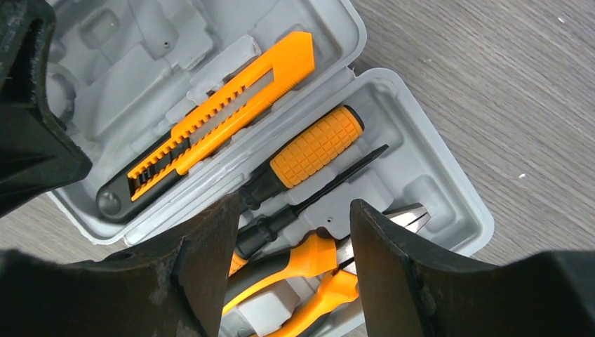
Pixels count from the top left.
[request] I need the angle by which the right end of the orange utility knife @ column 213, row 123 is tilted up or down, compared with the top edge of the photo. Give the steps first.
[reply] Ends: right column 314, row 39; left column 102, row 216
Result: up by 40 degrees
